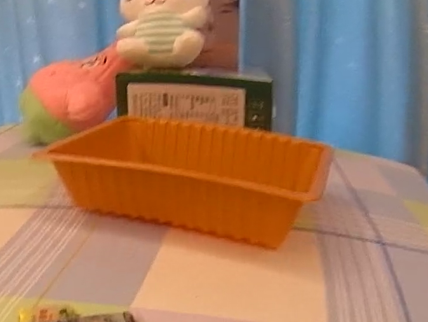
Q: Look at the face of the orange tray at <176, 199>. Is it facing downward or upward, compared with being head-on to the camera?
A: down
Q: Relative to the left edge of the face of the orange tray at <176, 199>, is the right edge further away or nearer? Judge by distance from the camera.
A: nearer
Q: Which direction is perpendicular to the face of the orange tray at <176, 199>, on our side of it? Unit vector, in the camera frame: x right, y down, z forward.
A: x=-0.32, y=0.55, z=-0.77
